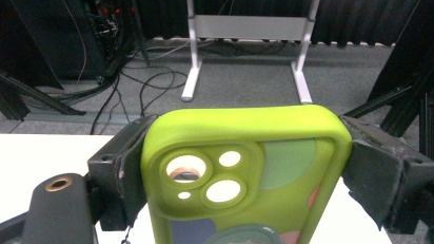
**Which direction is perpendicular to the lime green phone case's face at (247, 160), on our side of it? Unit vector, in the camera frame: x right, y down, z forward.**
(0.12, 0.49, -0.86)

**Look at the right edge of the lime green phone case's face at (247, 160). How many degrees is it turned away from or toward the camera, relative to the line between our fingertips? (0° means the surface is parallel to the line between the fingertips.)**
8 degrees away

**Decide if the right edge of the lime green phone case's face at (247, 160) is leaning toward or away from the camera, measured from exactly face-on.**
Away

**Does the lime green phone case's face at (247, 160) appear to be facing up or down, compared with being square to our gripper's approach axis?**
Down

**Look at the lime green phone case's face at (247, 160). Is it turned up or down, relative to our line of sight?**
Down

